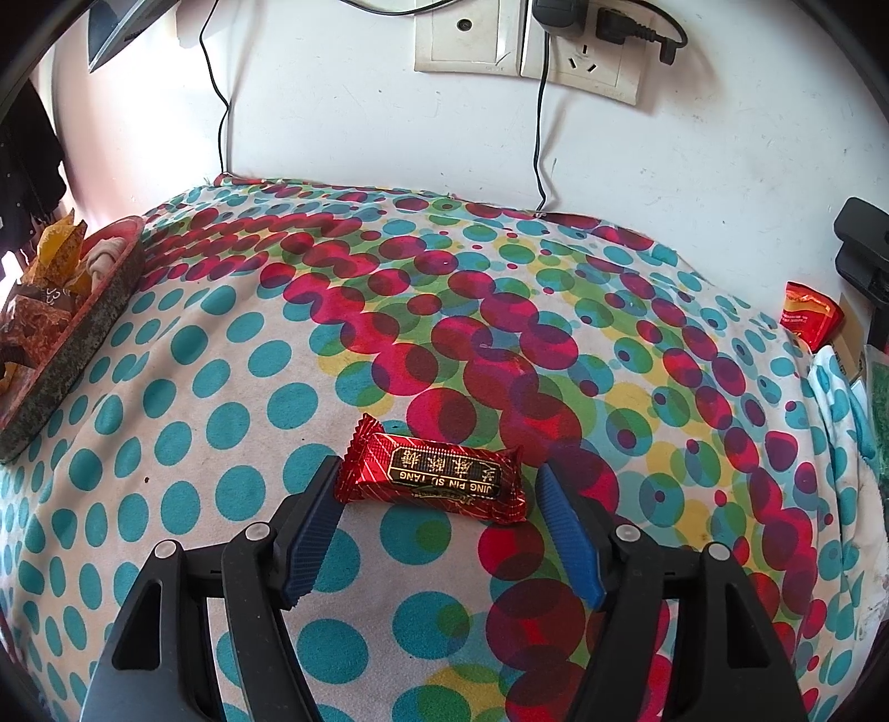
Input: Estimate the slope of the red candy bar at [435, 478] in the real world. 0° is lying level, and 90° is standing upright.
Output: 5 degrees
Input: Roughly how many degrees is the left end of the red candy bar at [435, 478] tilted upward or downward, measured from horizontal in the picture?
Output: upward by 12 degrees
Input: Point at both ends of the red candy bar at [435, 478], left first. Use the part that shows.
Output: [341, 455] and [530, 495]
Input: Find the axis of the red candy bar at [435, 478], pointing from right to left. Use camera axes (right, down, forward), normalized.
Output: (-0.98, -0.21, 0.03)
